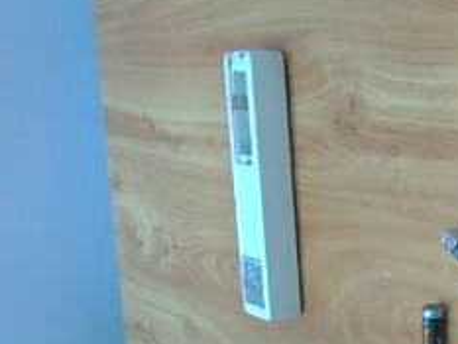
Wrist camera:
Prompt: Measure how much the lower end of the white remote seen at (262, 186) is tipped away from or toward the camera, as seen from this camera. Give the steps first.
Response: Ends: lower (272, 319); upper (252, 49)
Axis, upper to lower (right, down, forward): [0.05, 1.00, 0.05]
Result: 4 degrees away from the camera

